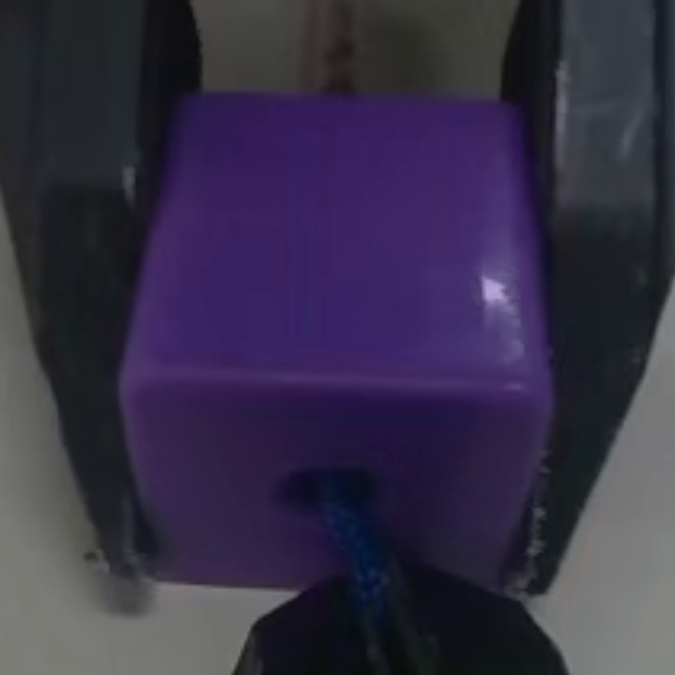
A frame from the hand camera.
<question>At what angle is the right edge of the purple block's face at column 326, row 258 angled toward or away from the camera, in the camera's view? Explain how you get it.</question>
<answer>Normal (right, down, forward): (-0.01, -0.59, -0.81)
Result: 1° toward the camera</answer>
